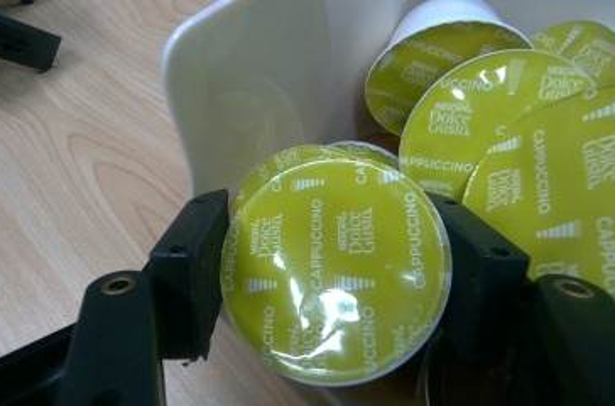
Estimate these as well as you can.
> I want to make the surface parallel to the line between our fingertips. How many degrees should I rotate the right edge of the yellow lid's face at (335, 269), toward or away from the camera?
Turn it away from the camera by 11°
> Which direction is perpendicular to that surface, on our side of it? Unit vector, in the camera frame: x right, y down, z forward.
(-0.12, -0.25, -0.96)
